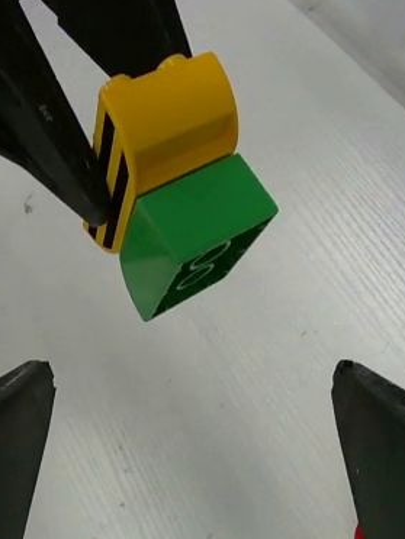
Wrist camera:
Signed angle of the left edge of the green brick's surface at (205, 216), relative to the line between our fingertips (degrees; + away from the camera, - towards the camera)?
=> -17
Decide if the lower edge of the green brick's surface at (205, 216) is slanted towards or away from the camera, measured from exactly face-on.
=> Towards.
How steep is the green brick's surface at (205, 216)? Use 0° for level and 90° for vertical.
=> 35°.
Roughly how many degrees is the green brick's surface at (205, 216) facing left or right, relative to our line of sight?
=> Right by 18°.
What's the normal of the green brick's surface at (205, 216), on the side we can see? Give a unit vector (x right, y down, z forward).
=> (0.29, -0.26, -0.92)
